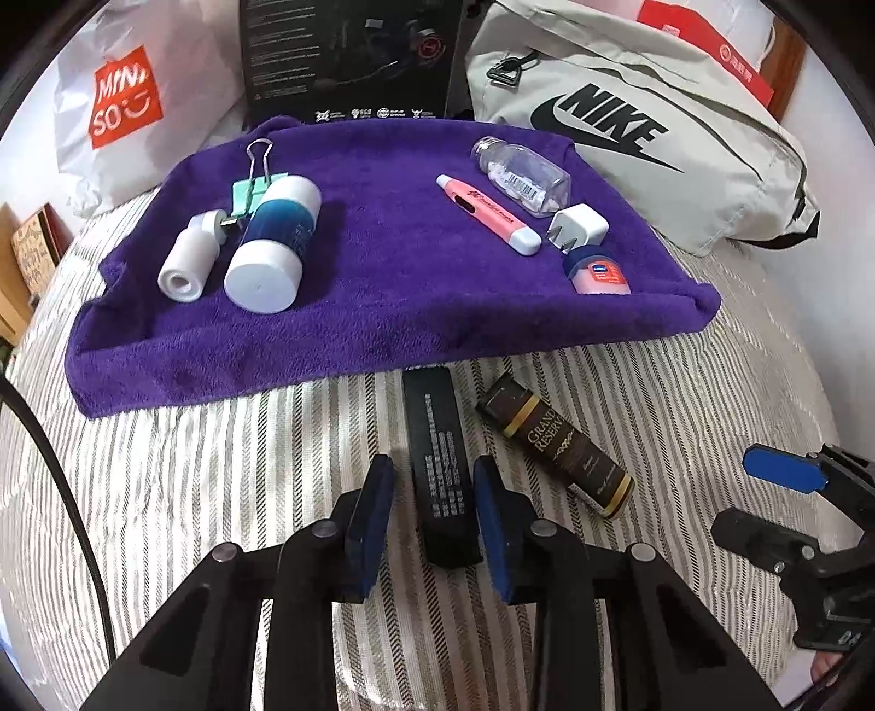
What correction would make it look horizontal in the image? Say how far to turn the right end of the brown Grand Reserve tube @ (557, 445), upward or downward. Turn it up by 39 deg
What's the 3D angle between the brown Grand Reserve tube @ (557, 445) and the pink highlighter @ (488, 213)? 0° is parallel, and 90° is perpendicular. 11 deg
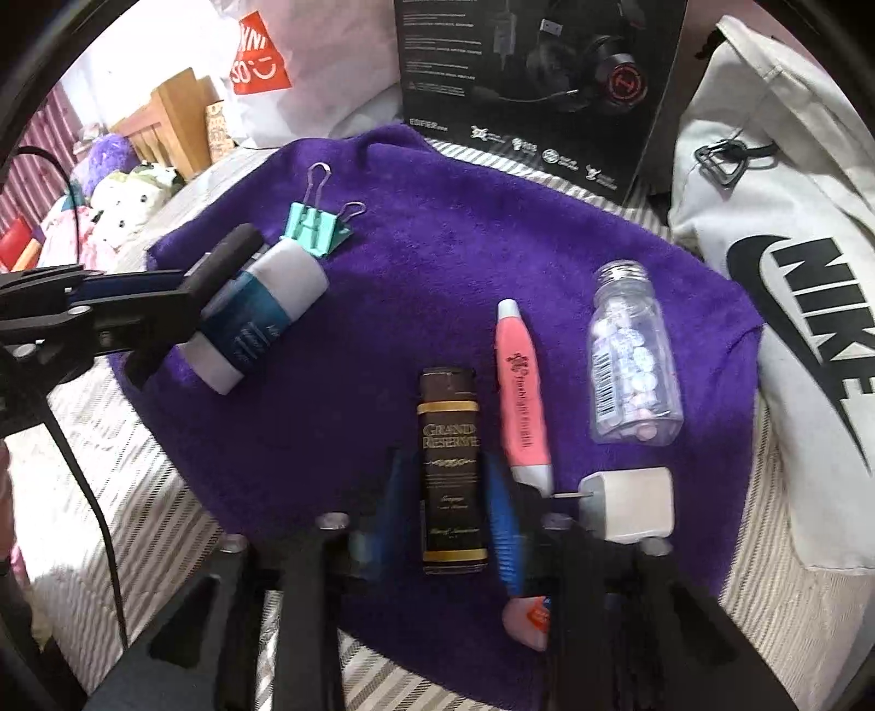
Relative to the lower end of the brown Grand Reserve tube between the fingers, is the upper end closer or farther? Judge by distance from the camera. Farther
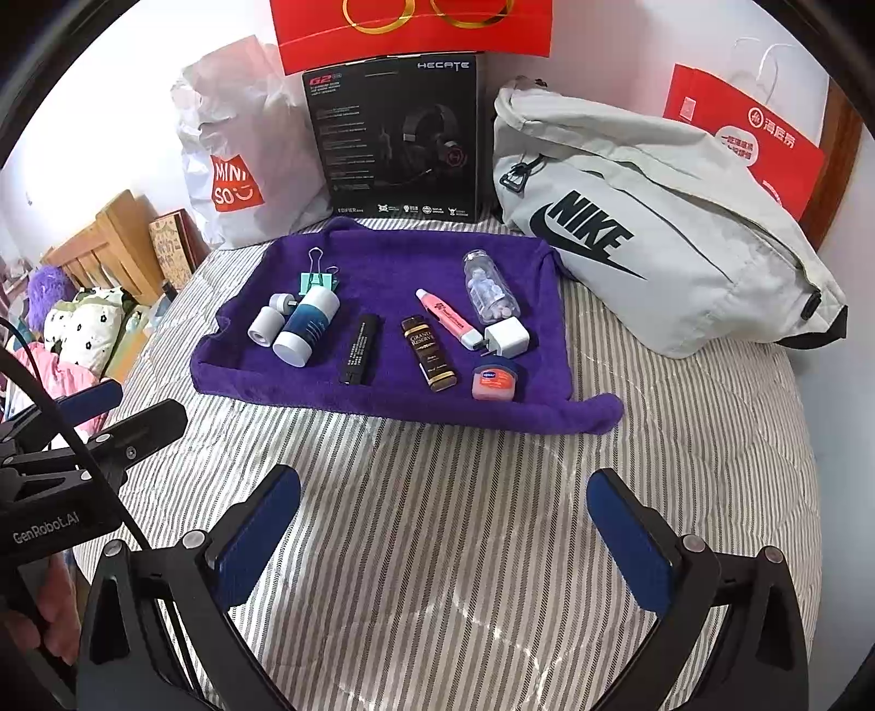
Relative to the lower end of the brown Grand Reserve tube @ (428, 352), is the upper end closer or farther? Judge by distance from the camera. Farther
